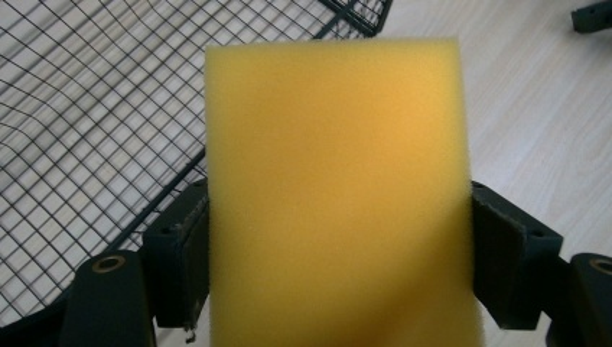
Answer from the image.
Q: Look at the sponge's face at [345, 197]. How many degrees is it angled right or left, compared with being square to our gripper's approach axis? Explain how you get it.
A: Normal (right, down, forward): [0.02, -0.03, -1.00]
Fingers: [0.00, -0.30, 0.95]
Result: Right by 1°
